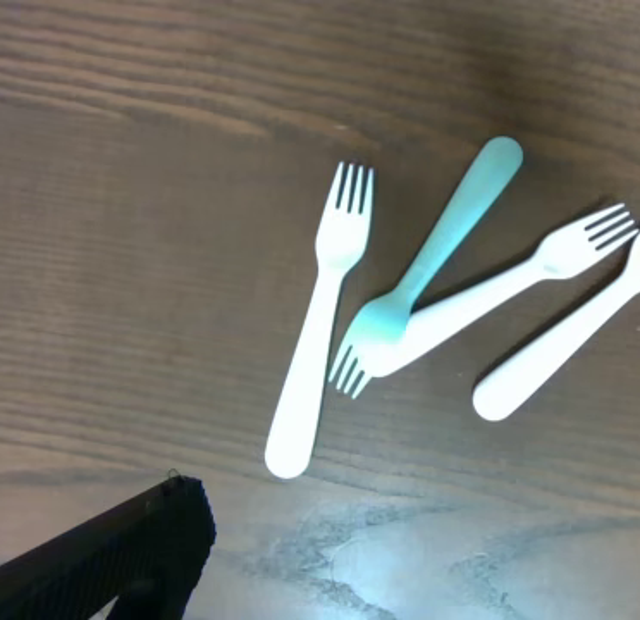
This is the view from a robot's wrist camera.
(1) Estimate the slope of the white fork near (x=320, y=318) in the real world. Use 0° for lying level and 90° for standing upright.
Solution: 1 deg.
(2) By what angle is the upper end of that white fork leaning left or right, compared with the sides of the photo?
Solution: 14 deg right.
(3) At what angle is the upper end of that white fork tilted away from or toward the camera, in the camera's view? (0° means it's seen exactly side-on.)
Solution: 2 deg away.
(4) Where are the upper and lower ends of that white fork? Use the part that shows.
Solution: (x=359, y=165) and (x=281, y=477)
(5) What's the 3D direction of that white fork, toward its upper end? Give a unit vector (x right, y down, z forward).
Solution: (0.24, -0.97, 0.04)
